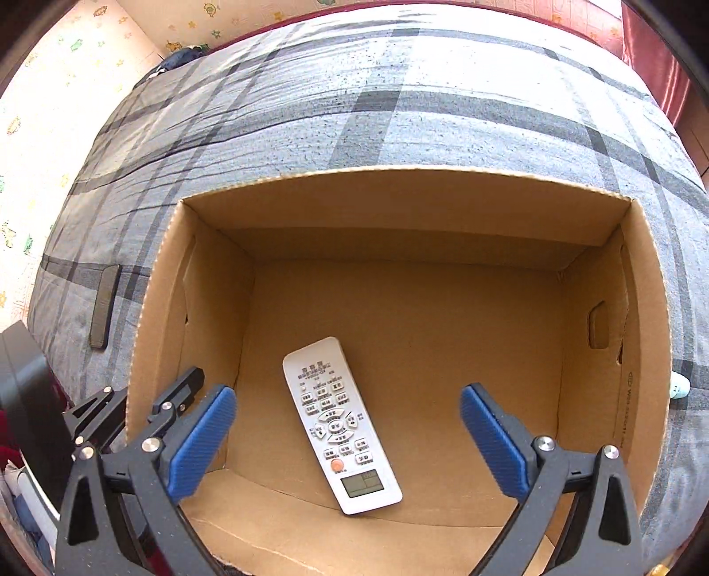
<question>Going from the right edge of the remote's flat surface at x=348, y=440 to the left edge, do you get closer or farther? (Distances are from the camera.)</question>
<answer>farther</answer>
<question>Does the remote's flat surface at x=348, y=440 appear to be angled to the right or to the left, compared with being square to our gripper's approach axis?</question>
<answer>to the left</answer>
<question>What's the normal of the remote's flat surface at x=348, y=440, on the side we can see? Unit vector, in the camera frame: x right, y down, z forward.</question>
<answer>x=-0.21, y=-0.24, z=-0.95</answer>
